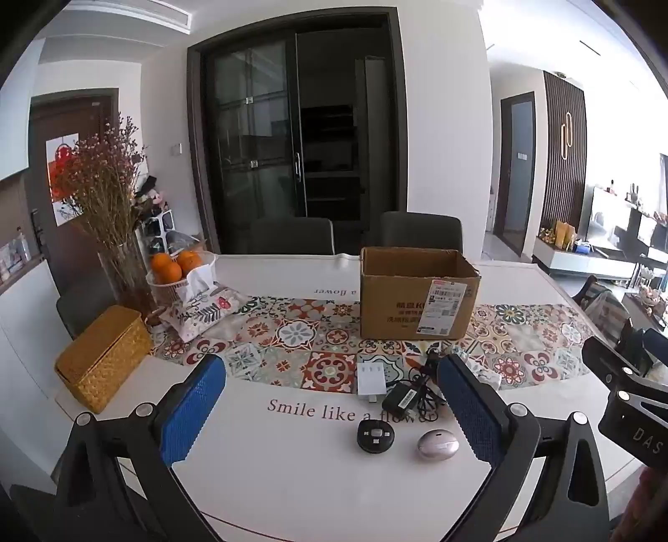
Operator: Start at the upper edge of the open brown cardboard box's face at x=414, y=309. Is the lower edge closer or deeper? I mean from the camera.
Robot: deeper
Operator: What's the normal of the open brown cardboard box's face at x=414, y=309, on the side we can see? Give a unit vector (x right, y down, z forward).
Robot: [-0.13, 0.44, -0.89]
